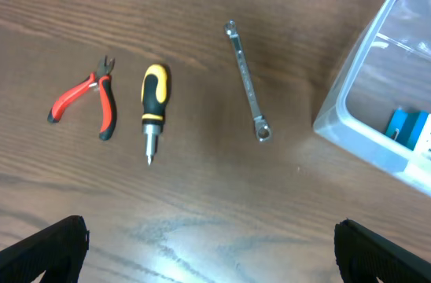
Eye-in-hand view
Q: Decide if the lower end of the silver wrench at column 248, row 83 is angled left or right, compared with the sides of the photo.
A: Right.
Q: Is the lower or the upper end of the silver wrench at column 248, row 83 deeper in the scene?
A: Upper.
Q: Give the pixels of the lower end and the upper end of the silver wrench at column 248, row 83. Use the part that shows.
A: column 264, row 140 and column 229, row 20
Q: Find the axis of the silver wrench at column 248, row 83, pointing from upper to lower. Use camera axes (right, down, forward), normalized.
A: [0.25, 0.96, -0.14]
